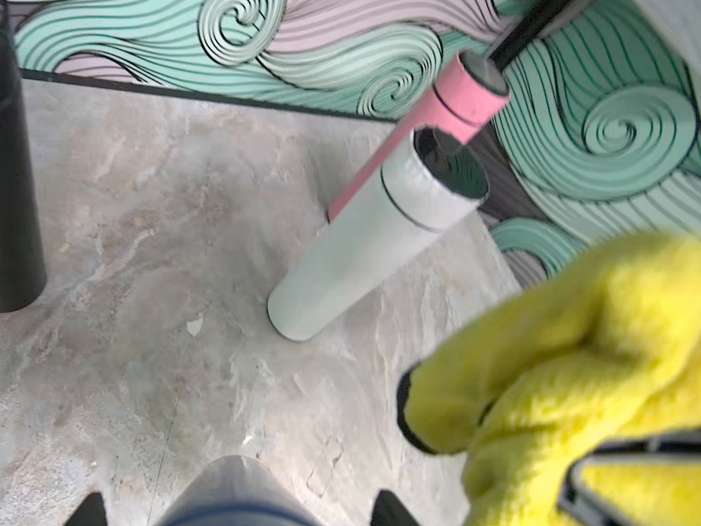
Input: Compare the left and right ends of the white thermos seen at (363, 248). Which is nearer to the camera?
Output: the right end
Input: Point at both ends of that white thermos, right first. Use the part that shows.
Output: (466, 149) and (278, 331)
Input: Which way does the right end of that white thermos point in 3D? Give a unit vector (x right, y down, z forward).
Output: (0.54, -0.51, -0.67)
